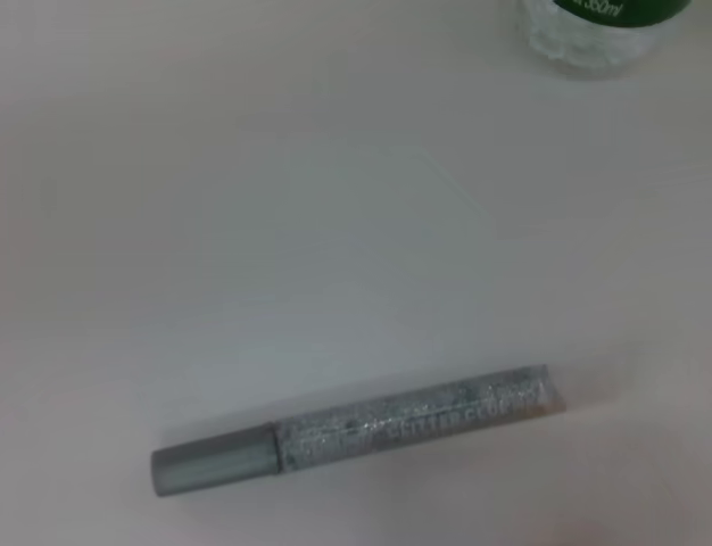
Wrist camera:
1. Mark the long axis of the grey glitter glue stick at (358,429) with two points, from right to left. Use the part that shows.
(558,383) and (152,479)
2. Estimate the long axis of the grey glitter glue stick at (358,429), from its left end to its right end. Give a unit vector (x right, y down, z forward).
[0.97, -0.19, 0.17]
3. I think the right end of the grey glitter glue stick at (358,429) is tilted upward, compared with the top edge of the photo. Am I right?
yes
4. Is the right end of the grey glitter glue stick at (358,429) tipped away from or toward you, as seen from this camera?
away
